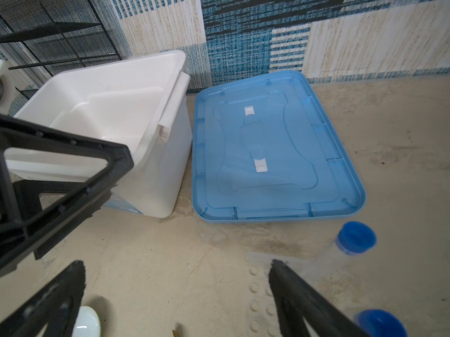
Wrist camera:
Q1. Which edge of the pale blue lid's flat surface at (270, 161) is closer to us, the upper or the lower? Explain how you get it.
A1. Normal (right, down, forward): x=-0.09, y=-0.56, z=-0.82
Result: The lower edge.

